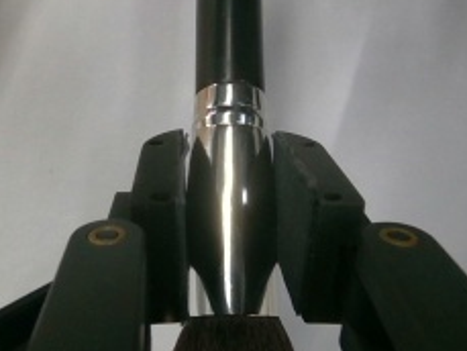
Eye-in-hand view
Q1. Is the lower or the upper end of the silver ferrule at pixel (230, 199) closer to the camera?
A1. Lower.

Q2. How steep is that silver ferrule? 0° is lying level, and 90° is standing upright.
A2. 4 degrees.

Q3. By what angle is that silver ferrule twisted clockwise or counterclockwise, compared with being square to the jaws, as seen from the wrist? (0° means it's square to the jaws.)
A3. CCW by 2 degrees.

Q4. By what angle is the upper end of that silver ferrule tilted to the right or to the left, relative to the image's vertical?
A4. Left by 2 degrees.

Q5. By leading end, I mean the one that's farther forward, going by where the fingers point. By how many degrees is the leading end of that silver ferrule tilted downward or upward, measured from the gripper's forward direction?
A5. Up by 58 degrees.

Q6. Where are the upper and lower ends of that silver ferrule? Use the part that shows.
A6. (225, 83) and (235, 314)

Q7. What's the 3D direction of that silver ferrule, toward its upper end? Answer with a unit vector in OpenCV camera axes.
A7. x=-0.04, y=-0.94, z=0.33

